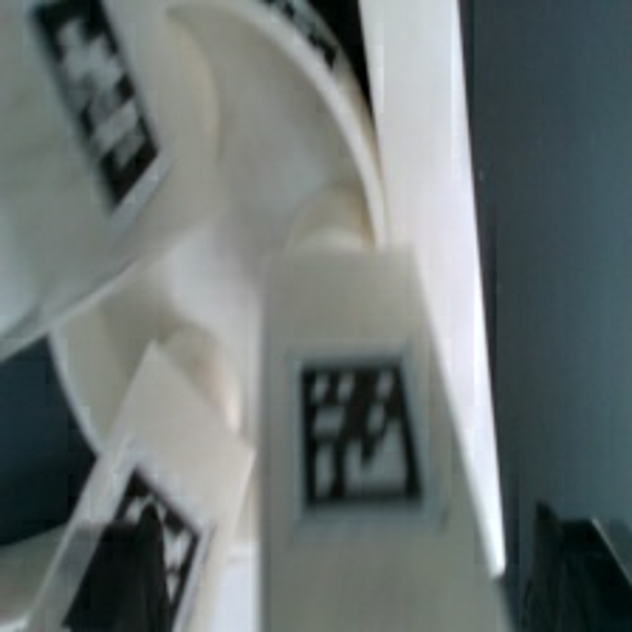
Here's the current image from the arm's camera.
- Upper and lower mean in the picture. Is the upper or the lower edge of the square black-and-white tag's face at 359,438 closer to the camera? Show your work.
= Normal (right, down, forward): [-0.06, -0.76, -0.65]
Result: lower
